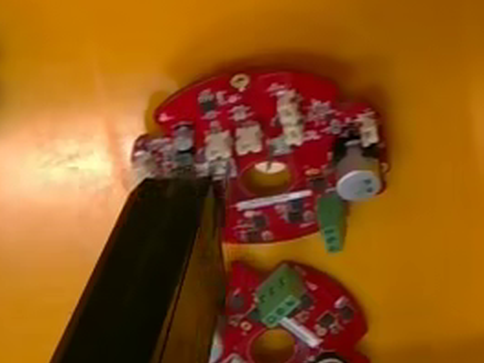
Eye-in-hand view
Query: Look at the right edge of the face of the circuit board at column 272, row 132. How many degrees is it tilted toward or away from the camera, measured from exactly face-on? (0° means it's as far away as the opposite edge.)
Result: Away from the camera by 2°
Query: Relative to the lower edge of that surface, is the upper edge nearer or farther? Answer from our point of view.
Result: Nearer
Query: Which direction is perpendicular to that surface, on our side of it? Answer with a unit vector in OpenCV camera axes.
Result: (0.00, 0.76, -0.65)
